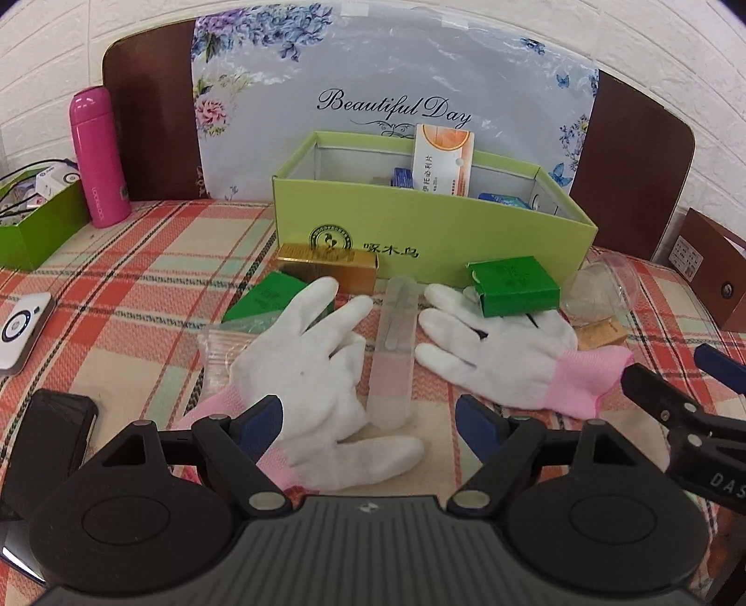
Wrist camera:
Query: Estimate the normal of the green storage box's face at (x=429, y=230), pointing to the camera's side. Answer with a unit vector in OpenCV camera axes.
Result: x=-0.07, y=0.68, z=-0.73
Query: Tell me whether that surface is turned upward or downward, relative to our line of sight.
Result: down
